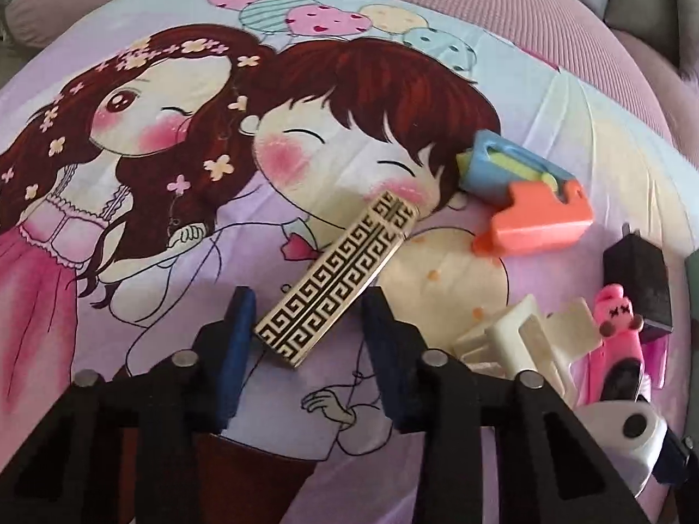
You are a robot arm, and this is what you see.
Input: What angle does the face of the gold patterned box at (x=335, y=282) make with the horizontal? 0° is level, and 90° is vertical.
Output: 3 degrees
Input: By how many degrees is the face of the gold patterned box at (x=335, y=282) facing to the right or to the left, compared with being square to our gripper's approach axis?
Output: 2 degrees left
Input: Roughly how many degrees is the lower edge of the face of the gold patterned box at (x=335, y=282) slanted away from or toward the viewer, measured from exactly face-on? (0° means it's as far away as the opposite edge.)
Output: 16 degrees toward
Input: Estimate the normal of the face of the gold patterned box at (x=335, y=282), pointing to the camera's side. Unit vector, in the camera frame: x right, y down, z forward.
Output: [0.11, -0.33, -0.94]
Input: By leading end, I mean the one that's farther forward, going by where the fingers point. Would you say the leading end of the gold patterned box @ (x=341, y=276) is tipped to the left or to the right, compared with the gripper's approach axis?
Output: right
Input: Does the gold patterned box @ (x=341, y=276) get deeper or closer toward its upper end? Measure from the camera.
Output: deeper
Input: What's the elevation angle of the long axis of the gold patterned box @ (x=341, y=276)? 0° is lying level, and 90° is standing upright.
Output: 2 degrees
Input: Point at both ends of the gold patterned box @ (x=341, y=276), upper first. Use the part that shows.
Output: (x=406, y=199) and (x=272, y=349)
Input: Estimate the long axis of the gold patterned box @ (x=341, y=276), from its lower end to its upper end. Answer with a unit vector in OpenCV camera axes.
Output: [0.63, -0.71, 0.32]
